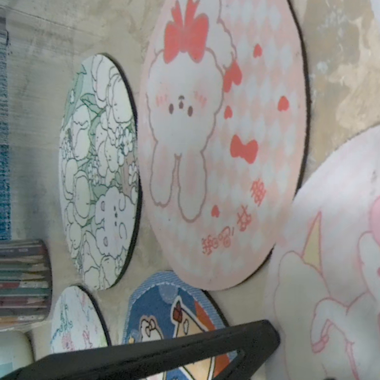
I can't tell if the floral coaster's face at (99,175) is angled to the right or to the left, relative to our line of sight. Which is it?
left
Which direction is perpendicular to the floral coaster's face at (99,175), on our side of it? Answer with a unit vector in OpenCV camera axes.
(-0.92, -0.02, -0.39)
